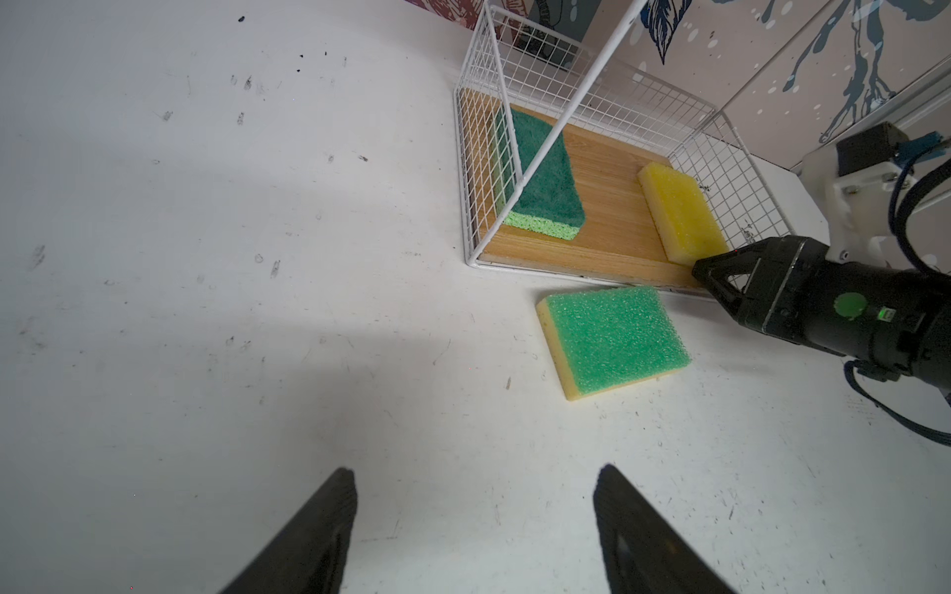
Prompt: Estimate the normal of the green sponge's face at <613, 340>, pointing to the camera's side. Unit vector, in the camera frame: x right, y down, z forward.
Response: (0.36, -0.46, -0.81)

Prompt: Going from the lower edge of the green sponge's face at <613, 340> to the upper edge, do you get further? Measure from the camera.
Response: yes

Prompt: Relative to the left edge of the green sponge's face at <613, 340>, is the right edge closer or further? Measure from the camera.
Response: further

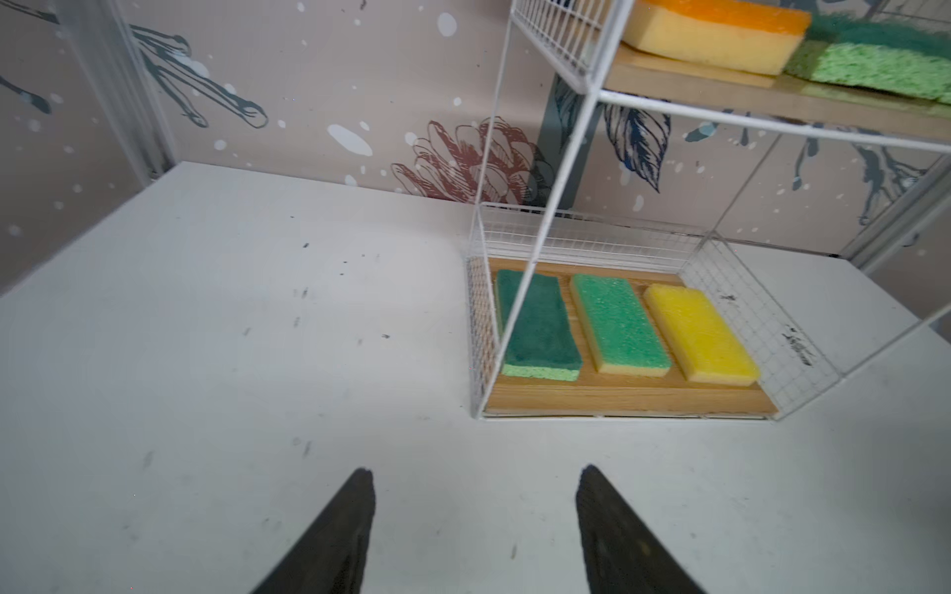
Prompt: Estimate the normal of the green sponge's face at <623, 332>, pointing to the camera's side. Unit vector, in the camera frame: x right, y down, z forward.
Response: (0.18, -0.73, -0.66)

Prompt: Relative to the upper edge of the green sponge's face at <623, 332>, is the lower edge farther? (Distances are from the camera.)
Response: no

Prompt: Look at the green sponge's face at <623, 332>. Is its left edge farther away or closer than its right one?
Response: closer

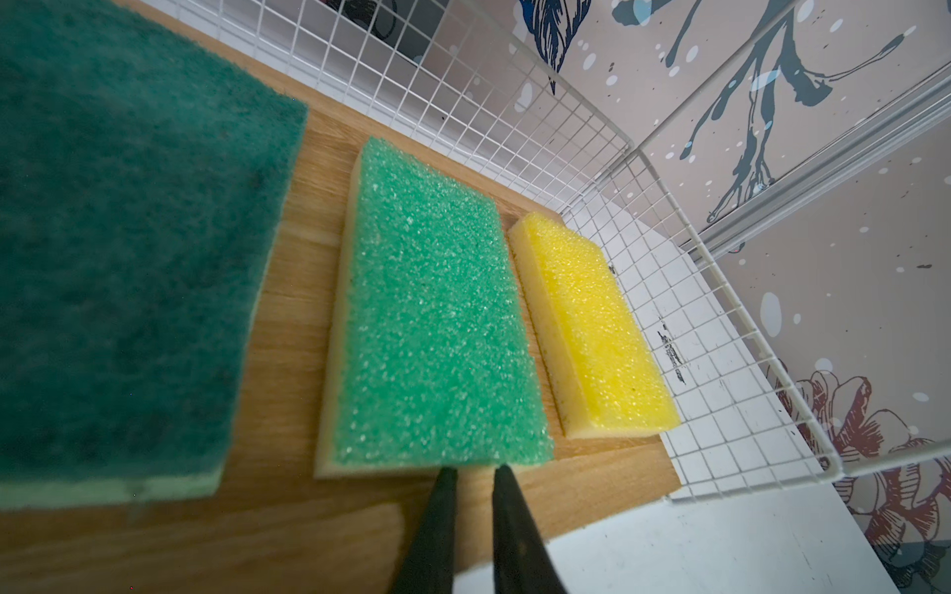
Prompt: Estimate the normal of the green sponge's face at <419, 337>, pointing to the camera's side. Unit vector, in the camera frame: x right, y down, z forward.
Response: (0.58, -0.50, -0.64)

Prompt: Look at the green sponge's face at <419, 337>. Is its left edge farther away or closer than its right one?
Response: closer

